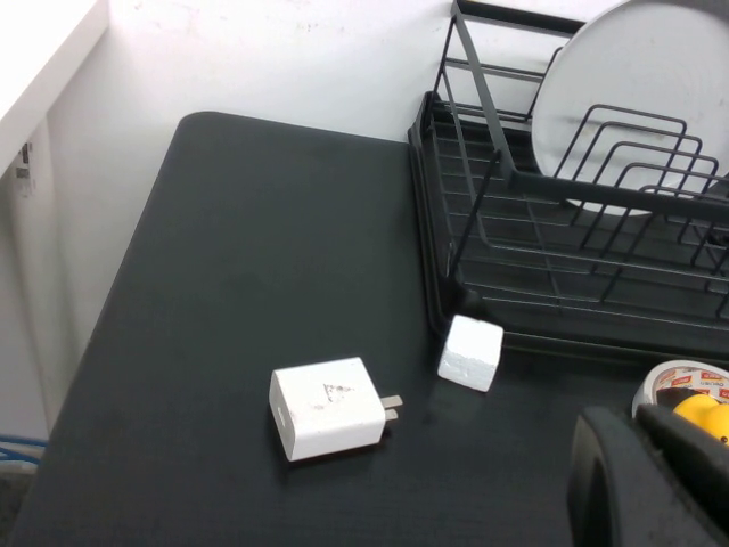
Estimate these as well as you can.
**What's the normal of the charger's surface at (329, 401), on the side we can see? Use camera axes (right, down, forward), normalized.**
[0.16, -0.75, -0.65]

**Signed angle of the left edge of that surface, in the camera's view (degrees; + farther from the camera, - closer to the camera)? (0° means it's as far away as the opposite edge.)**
-9

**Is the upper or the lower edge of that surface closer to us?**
The lower edge.

